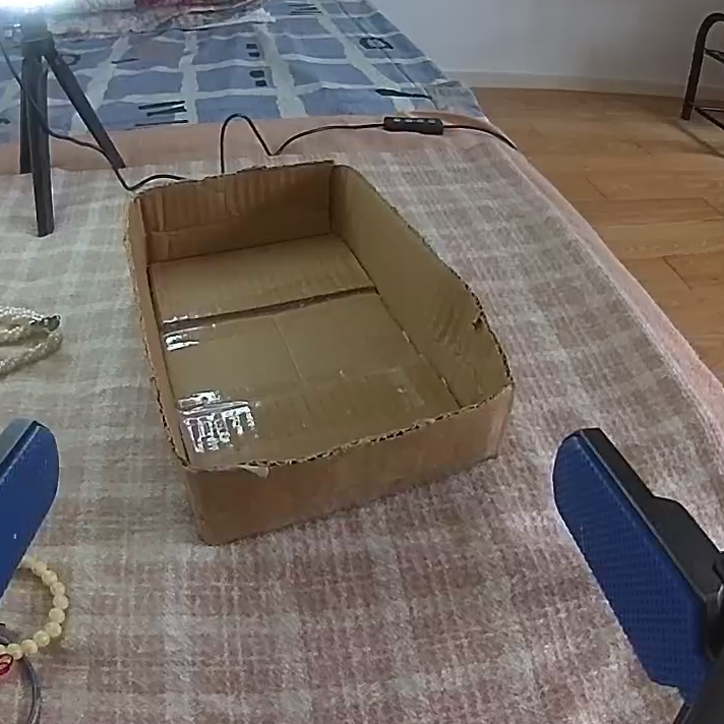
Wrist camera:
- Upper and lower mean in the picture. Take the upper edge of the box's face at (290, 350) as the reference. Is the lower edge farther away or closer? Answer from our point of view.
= Closer.
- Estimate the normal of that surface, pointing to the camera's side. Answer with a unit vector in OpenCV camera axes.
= (0.04, -0.73, -0.68)
